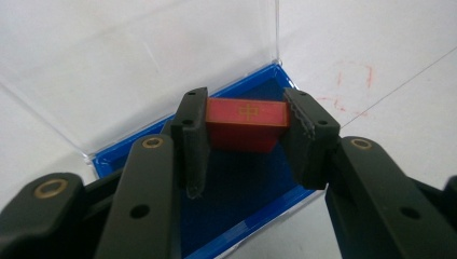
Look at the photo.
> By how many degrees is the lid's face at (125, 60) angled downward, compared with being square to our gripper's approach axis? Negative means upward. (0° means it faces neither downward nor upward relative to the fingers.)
-36
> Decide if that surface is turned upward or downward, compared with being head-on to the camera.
Up.
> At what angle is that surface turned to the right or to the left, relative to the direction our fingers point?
2 degrees right.
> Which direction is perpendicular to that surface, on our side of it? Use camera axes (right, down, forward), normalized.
[0.02, -0.32, -0.95]
